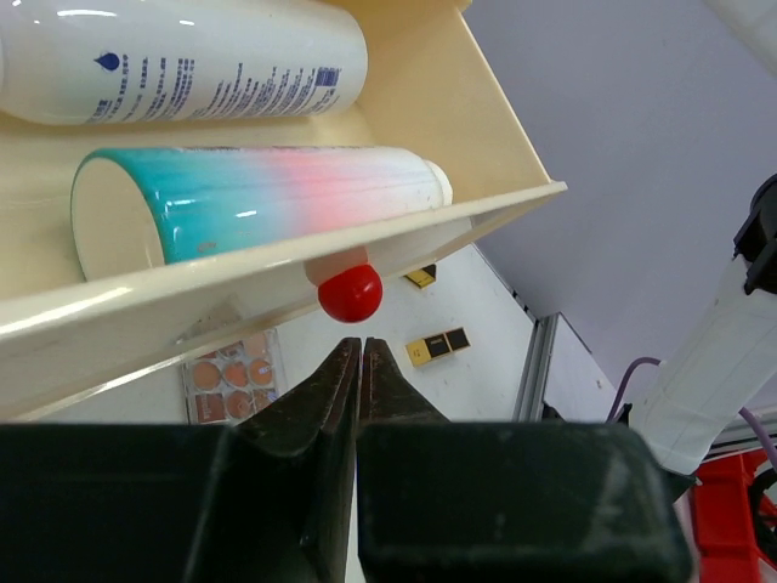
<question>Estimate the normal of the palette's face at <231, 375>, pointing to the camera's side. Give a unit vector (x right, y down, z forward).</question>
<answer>x=0.67, y=-0.39, z=-0.63</answer>
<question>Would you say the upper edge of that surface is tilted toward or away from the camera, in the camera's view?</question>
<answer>away from the camera</answer>
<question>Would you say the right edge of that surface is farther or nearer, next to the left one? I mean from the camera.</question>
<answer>farther</answer>
